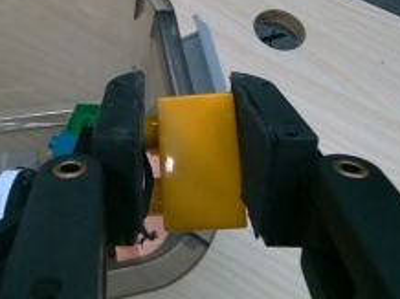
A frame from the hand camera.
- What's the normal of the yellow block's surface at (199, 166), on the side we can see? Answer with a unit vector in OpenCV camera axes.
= [0.07, -0.01, -1.00]
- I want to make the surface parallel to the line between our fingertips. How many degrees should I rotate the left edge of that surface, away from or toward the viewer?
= turn it 3 degrees toward the viewer
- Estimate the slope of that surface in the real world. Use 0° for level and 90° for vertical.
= 22 degrees
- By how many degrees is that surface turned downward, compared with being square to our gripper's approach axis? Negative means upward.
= -29
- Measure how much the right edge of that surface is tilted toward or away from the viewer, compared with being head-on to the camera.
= 4 degrees away
